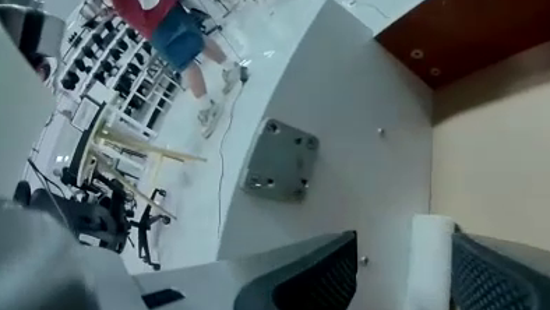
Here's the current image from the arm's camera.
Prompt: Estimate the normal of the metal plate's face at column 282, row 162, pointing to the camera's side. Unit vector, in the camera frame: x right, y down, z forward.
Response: x=0.31, y=-0.11, z=-0.95

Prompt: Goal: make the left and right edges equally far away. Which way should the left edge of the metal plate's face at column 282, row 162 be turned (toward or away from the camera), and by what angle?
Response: turn it away from the camera by 20°

